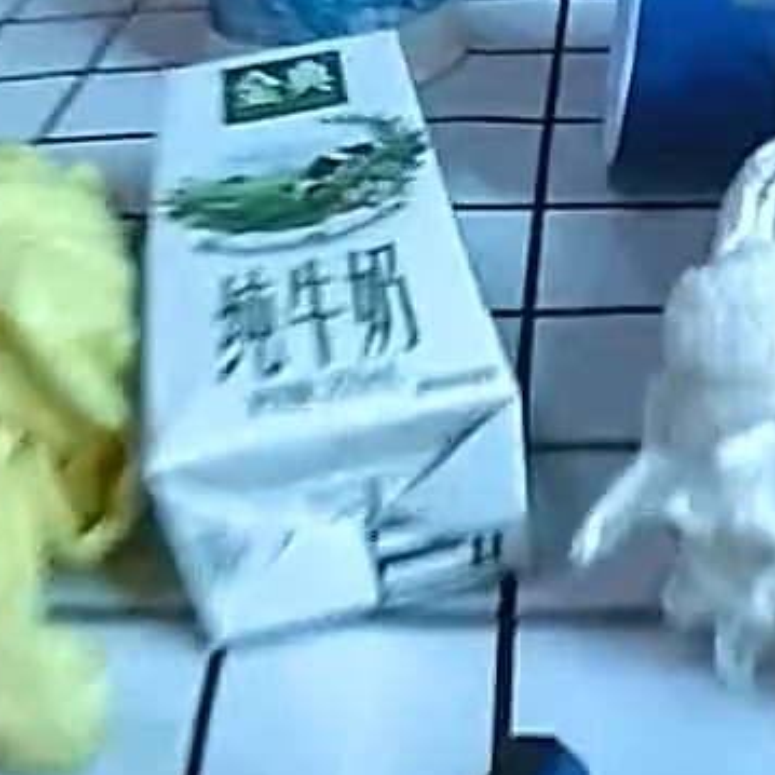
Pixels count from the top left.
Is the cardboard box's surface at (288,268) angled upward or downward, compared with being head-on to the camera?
up
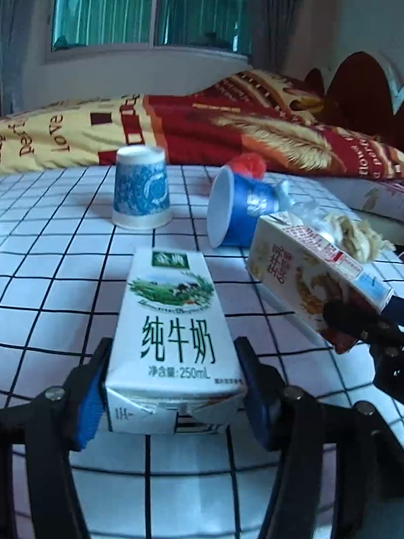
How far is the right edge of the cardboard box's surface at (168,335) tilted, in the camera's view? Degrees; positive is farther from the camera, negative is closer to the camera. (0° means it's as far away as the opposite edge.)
6
